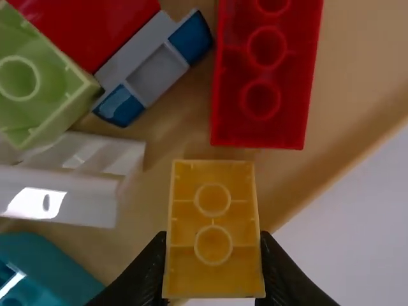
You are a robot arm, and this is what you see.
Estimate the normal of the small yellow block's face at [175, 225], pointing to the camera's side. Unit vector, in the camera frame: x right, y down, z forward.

[-0.02, -0.49, -0.87]

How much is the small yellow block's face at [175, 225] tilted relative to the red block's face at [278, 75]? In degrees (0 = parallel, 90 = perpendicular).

39°

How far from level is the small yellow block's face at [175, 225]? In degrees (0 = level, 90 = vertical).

41°

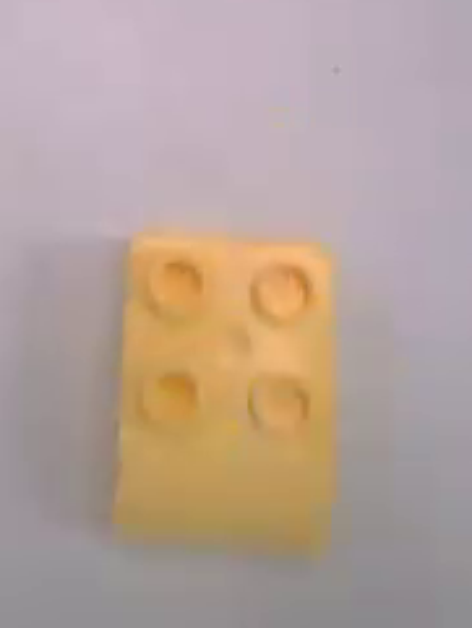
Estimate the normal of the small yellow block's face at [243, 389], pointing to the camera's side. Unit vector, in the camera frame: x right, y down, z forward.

[0.11, 0.03, -0.99]

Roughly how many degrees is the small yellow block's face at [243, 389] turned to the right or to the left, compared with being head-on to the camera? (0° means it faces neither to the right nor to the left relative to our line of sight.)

to the right by 7°

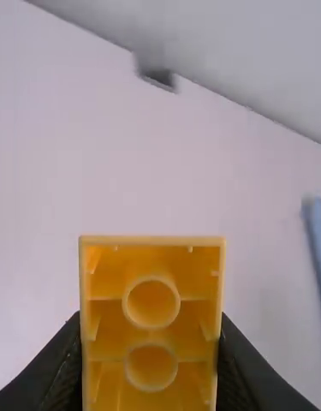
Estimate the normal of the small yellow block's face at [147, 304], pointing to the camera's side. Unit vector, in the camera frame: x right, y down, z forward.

[0.03, 0.01, -1.00]

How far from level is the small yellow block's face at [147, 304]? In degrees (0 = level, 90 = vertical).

47°

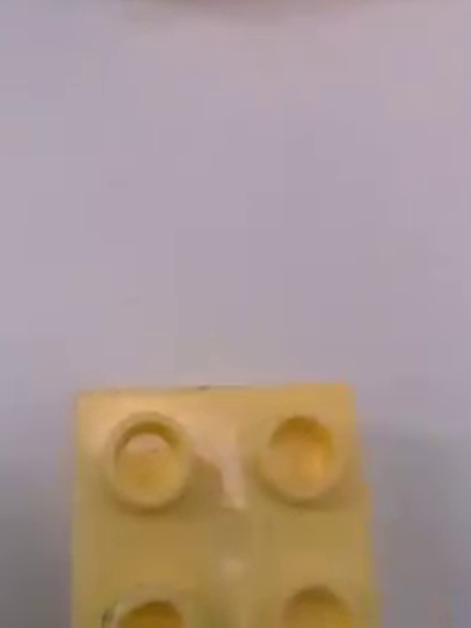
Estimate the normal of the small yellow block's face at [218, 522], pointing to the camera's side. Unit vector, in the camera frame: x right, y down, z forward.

[0.15, -0.34, -0.93]

